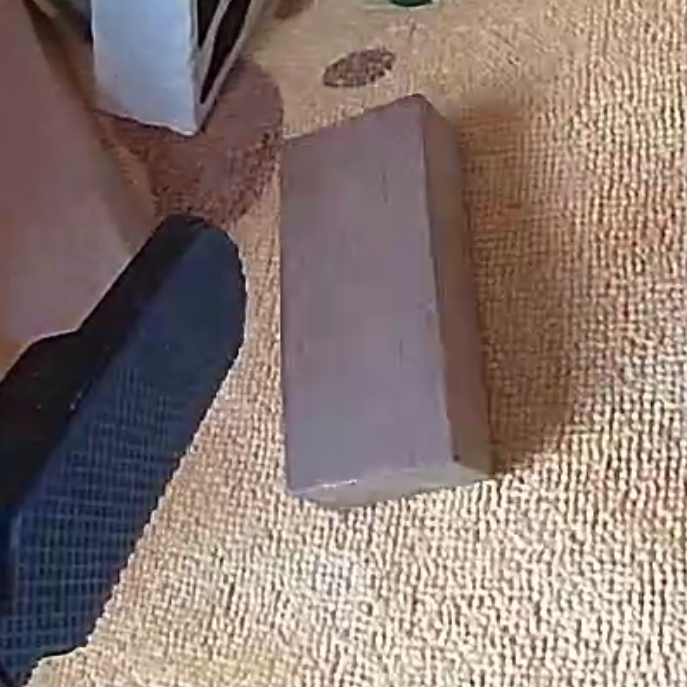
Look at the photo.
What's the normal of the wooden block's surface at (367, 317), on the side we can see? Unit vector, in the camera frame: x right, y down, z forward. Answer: [-0.48, -0.32, -0.82]
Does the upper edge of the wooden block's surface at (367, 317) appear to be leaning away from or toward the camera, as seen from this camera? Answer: Away
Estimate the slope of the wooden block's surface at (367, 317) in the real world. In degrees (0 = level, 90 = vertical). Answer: 2°
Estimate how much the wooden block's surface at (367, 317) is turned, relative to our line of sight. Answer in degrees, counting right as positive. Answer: -30
